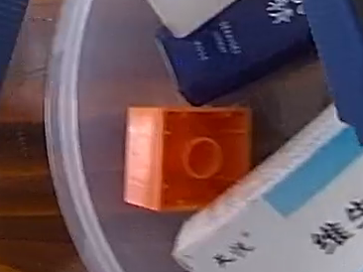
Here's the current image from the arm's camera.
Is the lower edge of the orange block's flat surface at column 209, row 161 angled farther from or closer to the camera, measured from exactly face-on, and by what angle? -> farther by 7 deg
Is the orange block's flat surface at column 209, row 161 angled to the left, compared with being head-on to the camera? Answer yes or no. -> no
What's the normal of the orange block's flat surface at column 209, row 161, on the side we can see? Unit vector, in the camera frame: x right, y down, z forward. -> [0.56, 0.07, -0.83]
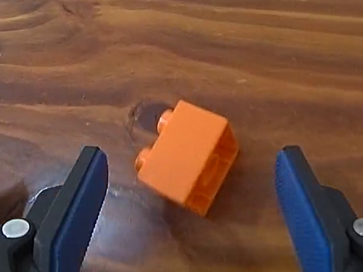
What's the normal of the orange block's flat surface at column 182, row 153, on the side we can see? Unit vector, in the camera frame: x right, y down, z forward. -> [-0.26, -0.34, -0.90]
